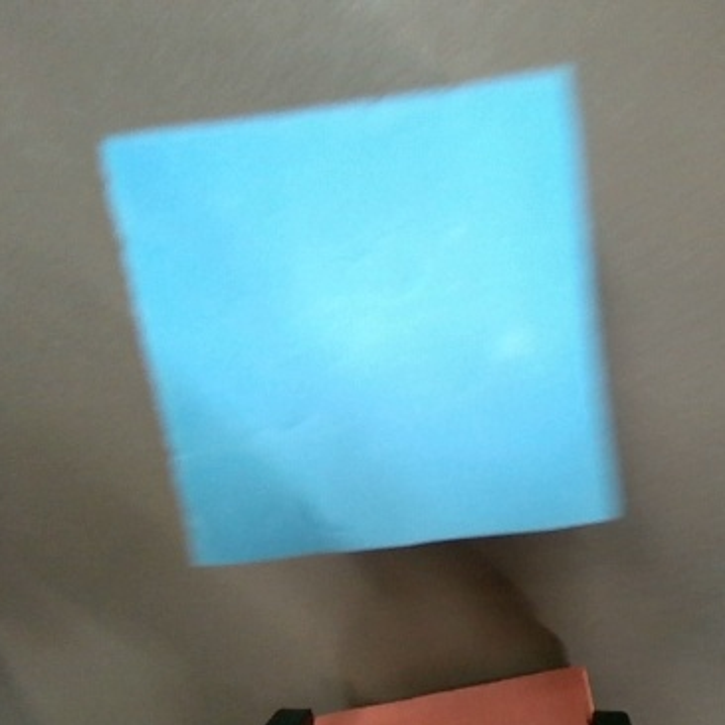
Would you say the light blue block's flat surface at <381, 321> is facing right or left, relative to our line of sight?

left

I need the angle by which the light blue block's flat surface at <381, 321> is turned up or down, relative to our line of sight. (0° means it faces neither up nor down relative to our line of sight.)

down by 2 degrees

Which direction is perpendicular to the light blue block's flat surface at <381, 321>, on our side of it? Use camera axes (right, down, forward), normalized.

[-0.19, 0.08, -0.98]

